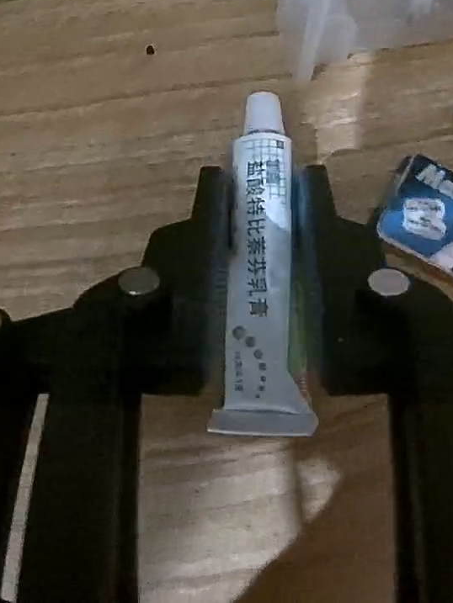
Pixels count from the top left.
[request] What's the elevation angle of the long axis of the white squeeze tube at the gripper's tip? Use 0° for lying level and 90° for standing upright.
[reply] 3°
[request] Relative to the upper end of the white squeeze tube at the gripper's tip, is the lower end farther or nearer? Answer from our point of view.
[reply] Nearer
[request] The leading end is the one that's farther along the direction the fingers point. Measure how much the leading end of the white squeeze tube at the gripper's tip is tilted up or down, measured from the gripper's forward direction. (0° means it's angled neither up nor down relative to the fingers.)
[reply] Up by 41°
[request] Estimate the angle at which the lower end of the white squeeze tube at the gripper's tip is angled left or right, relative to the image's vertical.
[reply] Left by 1°
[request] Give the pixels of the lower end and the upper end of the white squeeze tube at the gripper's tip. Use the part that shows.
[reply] (257, 436) and (265, 92)
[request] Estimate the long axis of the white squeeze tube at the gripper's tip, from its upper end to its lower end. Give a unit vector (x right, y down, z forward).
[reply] x=-0.05, y=0.99, z=-0.11
